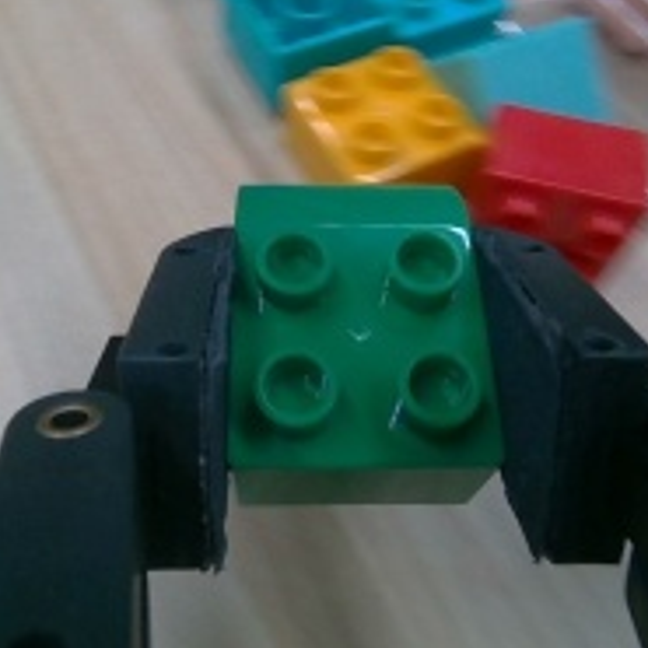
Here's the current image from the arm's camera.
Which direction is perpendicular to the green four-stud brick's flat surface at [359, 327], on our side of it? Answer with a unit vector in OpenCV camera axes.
(0.09, -0.40, -0.91)
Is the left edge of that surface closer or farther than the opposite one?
Closer.
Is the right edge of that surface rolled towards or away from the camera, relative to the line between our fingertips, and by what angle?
Away by 3°.
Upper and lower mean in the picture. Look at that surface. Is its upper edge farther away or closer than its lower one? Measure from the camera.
Farther away.
